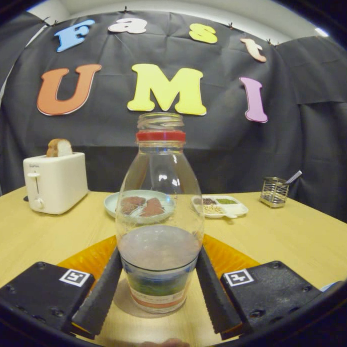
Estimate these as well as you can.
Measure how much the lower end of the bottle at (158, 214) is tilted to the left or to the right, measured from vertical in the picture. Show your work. Ends: lower (156, 312); upper (159, 112)
Result: 1 deg to the left
